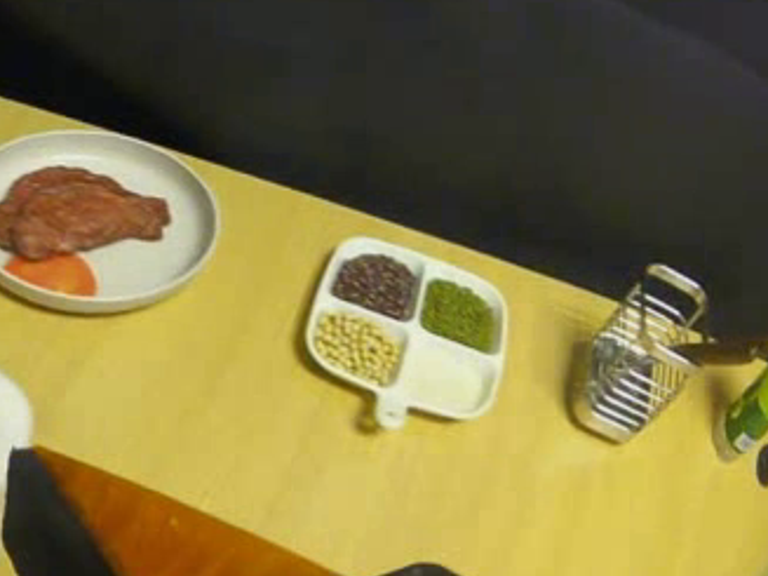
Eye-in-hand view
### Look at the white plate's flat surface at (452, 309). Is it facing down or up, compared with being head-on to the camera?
Up.

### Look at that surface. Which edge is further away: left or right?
Right.

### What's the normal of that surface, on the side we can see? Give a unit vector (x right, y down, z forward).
(0.32, -0.69, -0.65)

